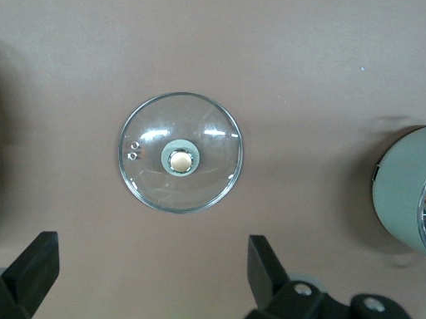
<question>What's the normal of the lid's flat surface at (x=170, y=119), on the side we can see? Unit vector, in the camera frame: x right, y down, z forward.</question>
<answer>[0.15, 0.23, -0.96]</answer>
